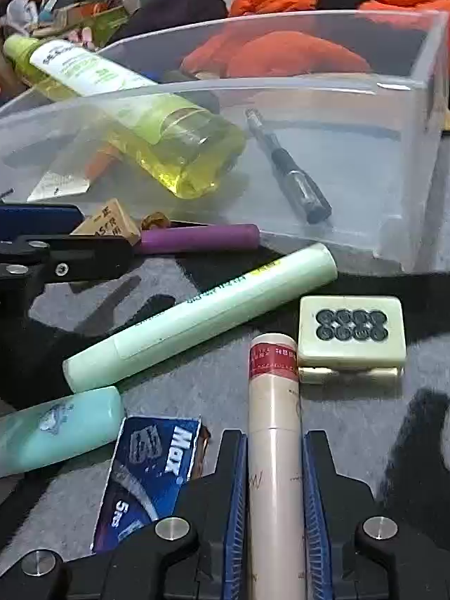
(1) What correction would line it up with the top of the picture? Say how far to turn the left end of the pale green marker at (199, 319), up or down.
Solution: Turn it 25° up
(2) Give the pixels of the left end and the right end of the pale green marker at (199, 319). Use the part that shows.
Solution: (67, 382) and (333, 259)
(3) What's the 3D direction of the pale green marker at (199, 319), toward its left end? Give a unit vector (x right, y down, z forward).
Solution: [-0.91, 0.41, -0.07]
